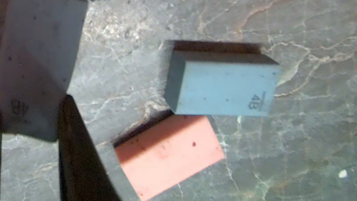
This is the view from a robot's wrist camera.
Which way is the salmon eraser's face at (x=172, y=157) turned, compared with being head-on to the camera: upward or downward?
downward
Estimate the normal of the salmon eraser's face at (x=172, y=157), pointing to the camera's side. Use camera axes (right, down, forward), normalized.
x=0.47, y=0.56, z=-0.69
